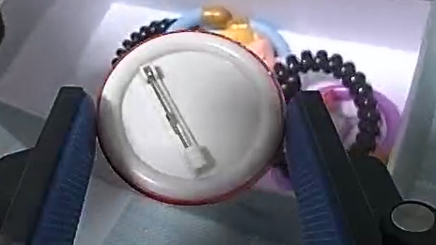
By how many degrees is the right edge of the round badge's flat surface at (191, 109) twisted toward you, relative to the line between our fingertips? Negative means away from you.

2

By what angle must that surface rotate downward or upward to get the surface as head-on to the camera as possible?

Turn it downward by 3 degrees.

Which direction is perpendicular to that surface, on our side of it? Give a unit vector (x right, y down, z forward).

x=0.02, y=-0.02, z=-1.00

